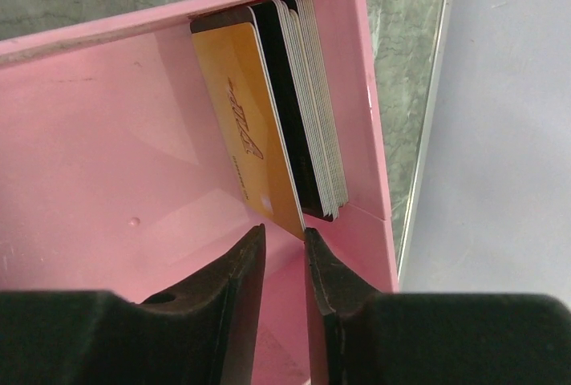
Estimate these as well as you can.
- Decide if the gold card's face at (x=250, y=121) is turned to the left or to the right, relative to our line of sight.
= left
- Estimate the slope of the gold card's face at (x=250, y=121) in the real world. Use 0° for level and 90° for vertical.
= 89°
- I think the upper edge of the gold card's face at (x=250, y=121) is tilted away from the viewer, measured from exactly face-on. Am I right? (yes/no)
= no
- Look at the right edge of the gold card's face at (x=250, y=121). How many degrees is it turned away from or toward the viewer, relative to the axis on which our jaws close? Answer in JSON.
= {"direction": "toward", "degrees": 52}
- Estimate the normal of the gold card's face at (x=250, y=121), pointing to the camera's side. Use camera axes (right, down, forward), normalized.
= [-0.80, 0.43, -0.42]
